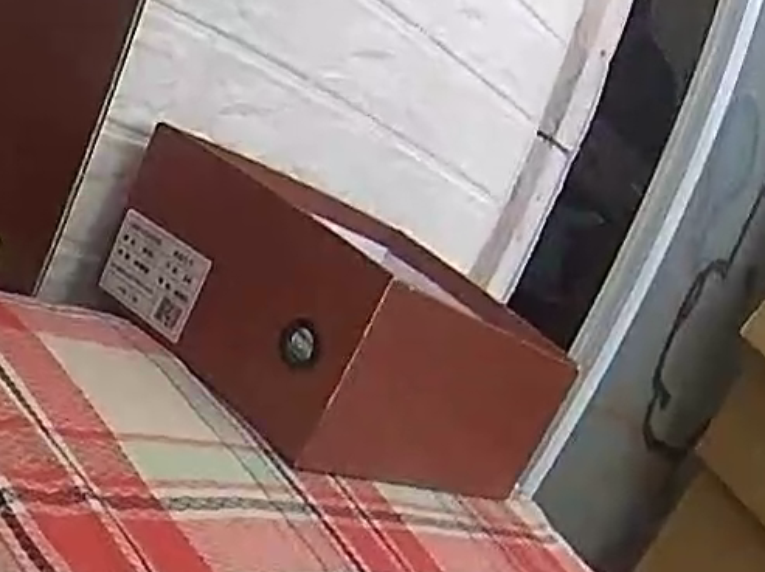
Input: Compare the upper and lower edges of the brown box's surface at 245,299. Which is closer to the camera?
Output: Lower
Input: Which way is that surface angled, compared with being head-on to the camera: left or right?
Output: Left
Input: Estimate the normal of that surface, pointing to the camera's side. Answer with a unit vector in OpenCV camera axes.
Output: (-0.49, -0.16, -0.86)
